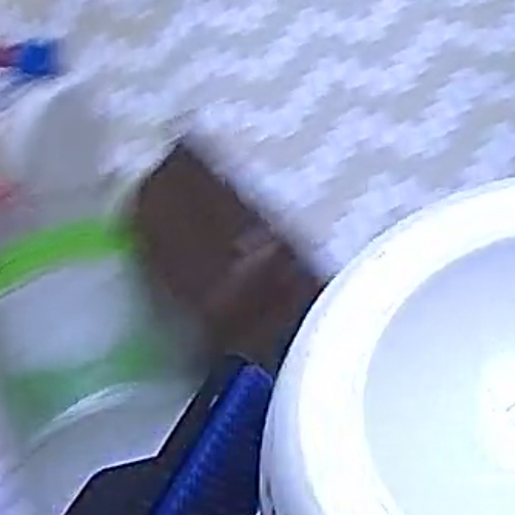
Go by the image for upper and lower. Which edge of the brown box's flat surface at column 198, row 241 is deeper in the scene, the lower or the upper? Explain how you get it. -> Normal (right, down, forward): [-0.59, -0.35, -0.72]
Result: upper
